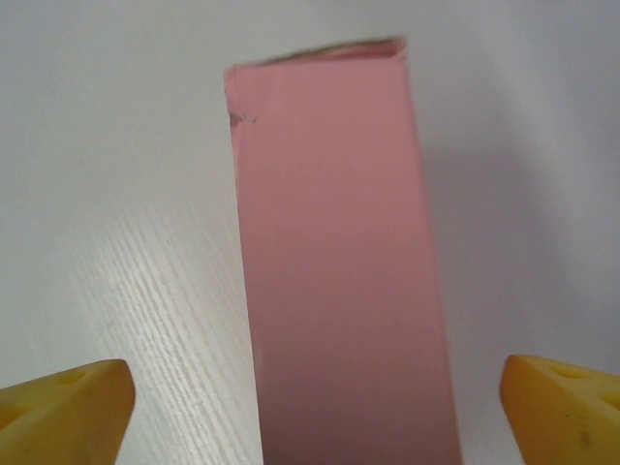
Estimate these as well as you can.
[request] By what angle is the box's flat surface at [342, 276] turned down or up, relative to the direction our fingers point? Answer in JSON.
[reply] {"direction": "up", "degrees": 31}
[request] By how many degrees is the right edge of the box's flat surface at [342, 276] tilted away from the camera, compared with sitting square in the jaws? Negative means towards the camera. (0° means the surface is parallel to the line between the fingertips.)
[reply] -3
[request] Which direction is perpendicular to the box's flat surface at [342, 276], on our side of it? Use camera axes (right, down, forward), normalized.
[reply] x=-0.06, y=-0.09, z=-0.99
